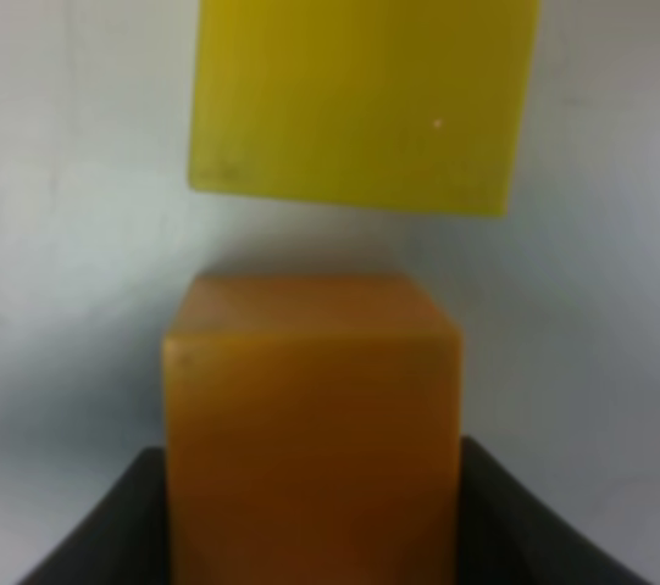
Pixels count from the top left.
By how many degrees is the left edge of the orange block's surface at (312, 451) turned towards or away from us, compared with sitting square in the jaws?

towards us by 3°

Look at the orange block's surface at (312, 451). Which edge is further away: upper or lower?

the lower edge

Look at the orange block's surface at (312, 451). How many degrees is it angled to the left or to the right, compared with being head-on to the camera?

to the right by 6°

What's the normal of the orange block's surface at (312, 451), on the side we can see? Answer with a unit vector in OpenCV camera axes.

(0.13, 0.17, -0.98)

